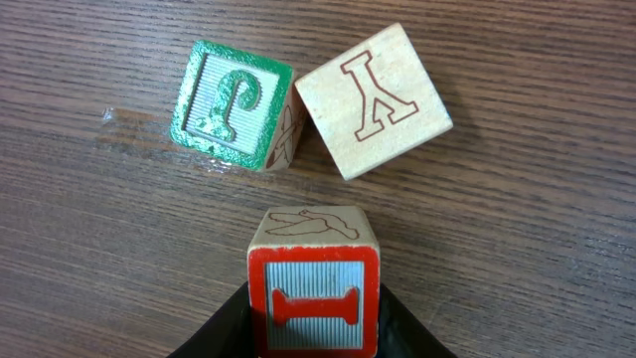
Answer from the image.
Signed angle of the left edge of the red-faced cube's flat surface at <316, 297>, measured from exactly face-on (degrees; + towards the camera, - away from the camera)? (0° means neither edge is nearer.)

-2

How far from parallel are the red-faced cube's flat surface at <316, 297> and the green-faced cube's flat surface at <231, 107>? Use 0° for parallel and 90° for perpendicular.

8 degrees

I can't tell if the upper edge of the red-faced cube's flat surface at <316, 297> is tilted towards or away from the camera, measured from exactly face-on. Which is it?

towards

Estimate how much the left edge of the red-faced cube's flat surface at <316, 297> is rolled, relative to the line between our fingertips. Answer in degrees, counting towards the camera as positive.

-2

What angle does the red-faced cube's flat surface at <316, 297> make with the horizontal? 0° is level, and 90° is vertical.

8 degrees

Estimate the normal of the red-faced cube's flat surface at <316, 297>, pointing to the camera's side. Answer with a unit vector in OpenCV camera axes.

[-0.03, 0.13, -0.99]

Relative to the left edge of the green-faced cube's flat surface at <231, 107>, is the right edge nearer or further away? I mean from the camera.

nearer

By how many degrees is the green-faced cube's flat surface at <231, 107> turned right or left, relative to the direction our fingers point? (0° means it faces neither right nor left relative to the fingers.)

11 degrees left

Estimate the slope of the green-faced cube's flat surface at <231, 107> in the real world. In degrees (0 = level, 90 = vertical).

1 degree

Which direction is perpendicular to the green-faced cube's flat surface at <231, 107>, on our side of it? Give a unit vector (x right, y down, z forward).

[-0.17, 0.07, -0.98]

